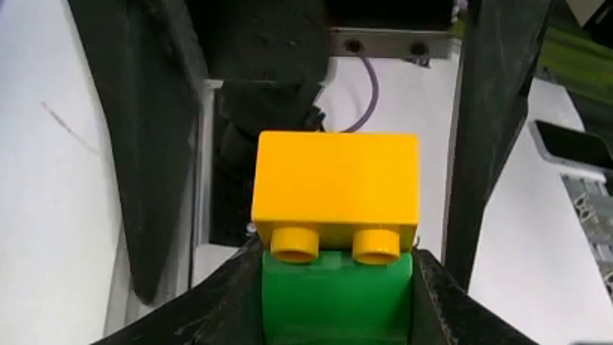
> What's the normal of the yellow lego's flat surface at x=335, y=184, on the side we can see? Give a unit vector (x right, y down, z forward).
x=-0.08, y=-0.34, z=-0.94
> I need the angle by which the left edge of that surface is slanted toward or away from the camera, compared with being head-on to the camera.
2° away from the camera
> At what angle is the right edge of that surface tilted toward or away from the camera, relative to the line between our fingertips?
1° away from the camera
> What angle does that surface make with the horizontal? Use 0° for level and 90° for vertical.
30°
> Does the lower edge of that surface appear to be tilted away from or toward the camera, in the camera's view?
Toward the camera
